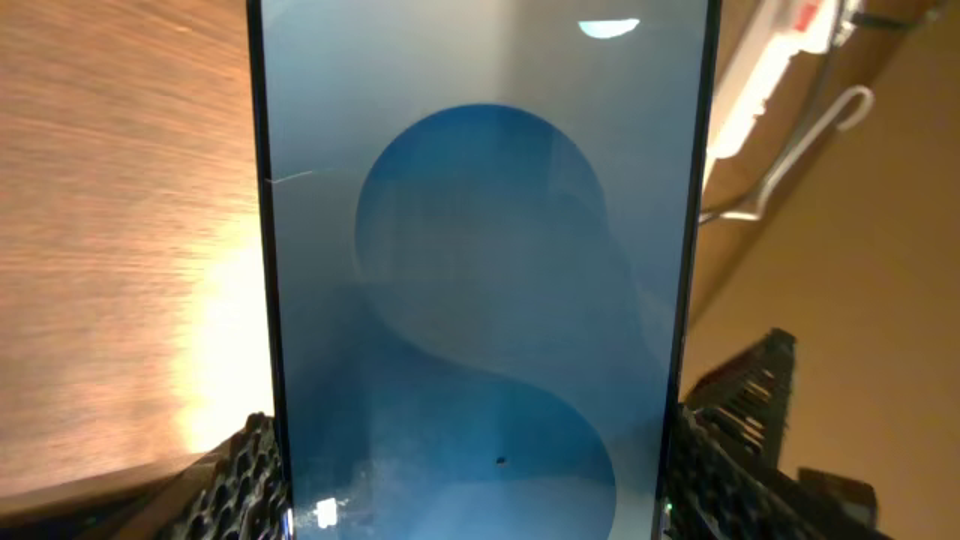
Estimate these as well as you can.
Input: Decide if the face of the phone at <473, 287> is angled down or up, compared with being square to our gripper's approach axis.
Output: Up
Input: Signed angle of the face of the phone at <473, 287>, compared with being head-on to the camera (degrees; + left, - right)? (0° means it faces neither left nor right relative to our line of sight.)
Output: -5
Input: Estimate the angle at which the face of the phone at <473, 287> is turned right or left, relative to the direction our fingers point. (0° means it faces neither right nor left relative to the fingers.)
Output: Right by 6°
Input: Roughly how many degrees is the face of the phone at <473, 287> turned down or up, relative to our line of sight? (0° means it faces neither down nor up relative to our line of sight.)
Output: Down by 12°
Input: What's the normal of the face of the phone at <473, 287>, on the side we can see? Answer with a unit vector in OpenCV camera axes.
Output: (0.10, 0.18, -0.98)
